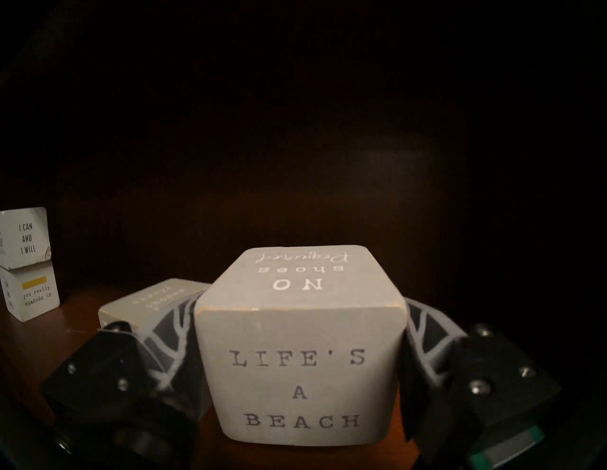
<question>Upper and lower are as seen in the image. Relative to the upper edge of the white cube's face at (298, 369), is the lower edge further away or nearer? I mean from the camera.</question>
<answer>Further away.</answer>
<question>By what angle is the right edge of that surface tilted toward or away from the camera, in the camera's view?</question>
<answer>Toward by 2°.</answer>
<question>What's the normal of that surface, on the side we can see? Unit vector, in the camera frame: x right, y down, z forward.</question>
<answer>x=0.00, y=0.17, z=-0.98</answer>
